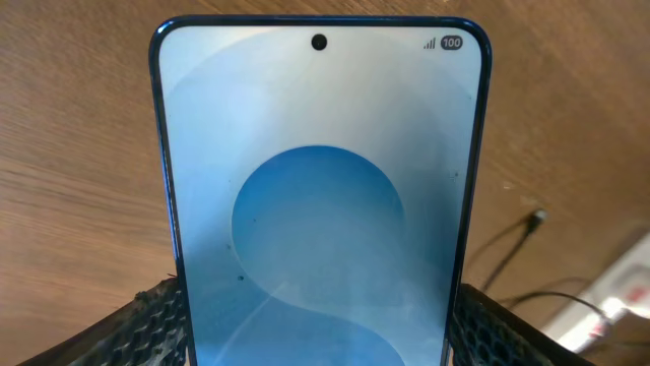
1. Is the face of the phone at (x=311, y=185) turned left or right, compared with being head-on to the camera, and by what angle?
4 deg left
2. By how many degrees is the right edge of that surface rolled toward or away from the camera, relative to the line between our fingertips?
1 deg toward
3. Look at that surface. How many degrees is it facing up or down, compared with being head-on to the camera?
15 deg down
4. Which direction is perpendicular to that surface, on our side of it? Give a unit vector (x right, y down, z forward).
(-0.02, 0.25, -0.97)
